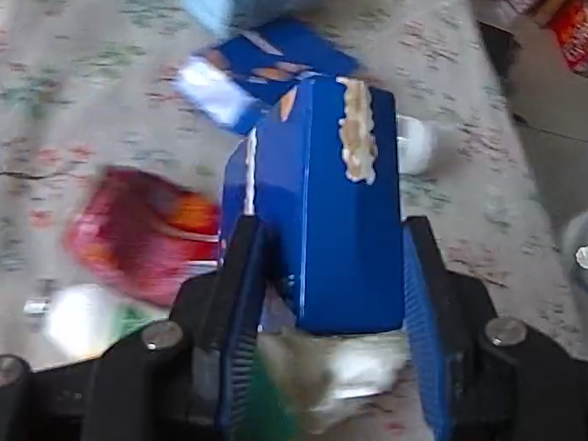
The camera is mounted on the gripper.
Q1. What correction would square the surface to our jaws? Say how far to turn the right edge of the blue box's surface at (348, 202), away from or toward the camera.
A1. turn it 18° toward the camera

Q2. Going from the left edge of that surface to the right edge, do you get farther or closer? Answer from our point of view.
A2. farther

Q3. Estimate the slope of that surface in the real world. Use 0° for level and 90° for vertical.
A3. 12°

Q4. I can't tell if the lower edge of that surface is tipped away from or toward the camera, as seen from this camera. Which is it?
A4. toward

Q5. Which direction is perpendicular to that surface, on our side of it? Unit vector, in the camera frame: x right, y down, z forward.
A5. [0.27, -0.23, -0.94]

